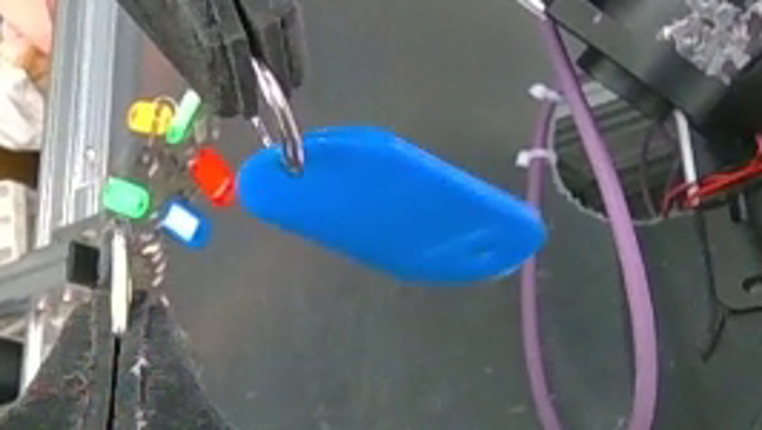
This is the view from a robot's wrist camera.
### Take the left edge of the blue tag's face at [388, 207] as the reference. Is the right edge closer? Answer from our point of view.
No

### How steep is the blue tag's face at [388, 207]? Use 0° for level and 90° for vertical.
78 degrees

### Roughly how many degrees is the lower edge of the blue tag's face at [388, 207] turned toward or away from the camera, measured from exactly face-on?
42 degrees away

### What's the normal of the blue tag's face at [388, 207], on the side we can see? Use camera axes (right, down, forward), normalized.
(0.26, 0.64, -0.72)

